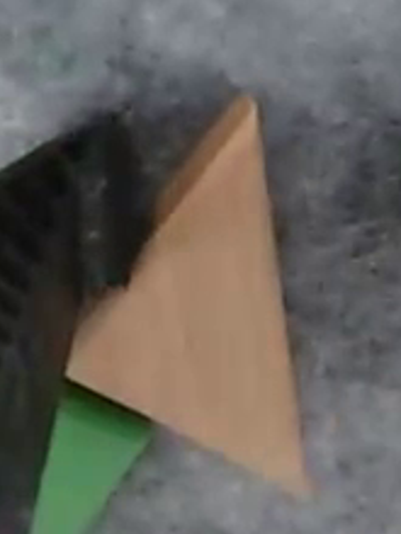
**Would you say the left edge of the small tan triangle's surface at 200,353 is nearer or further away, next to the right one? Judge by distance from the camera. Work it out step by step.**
Normal (right, down, forward): (0.31, 0.52, -0.80)
Result: Nearer.

